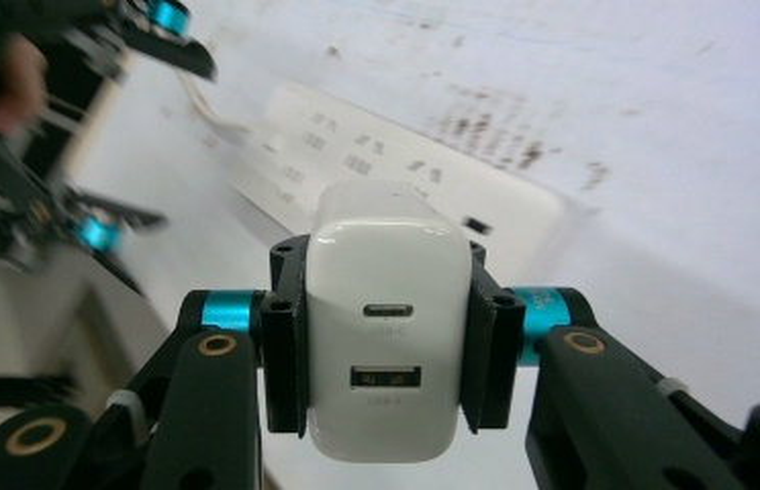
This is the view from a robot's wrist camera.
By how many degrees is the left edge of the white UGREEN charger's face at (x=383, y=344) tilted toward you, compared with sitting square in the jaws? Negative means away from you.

-1

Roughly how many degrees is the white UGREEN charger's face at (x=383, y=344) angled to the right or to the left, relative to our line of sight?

6 deg right

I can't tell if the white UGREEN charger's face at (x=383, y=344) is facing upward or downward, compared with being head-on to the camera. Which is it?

Down

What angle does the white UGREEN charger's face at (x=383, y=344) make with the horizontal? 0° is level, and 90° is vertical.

46 deg

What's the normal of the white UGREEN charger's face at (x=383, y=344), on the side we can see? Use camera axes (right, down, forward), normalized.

(0.10, 0.25, -0.96)

